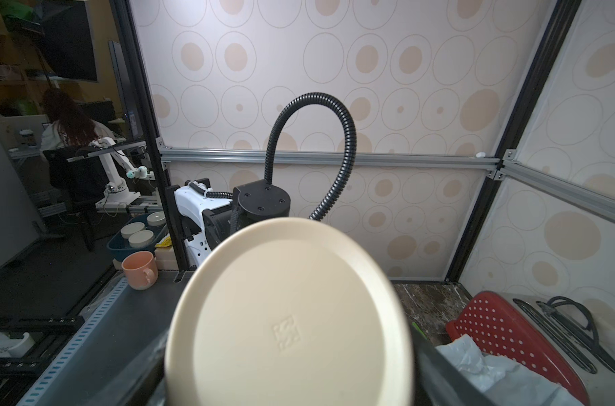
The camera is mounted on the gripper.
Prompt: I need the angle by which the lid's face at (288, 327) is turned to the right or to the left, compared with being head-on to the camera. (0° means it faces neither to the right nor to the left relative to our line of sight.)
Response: To the left by 4 degrees.

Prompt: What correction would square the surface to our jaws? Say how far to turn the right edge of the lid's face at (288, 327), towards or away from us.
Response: Turn it away from us by 4 degrees.

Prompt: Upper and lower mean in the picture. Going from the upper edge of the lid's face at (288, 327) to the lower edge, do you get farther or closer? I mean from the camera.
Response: Closer.

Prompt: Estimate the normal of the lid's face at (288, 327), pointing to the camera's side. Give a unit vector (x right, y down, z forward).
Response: [-0.01, -0.60, -0.80]

